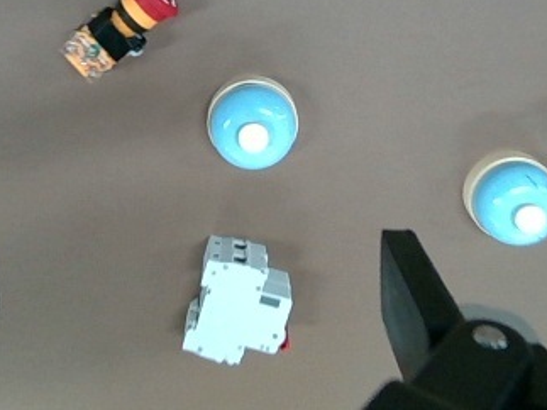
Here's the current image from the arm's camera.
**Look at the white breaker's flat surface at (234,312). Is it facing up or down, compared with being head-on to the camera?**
down

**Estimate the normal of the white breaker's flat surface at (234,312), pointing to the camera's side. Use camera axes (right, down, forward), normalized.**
(0.04, 0.42, -0.91)

